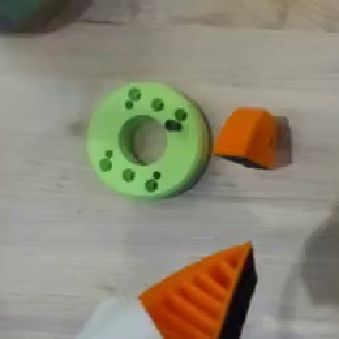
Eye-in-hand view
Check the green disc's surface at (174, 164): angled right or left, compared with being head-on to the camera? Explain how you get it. Normal (right, down, forward): x=-0.40, y=-0.08, z=-0.91
Result: left
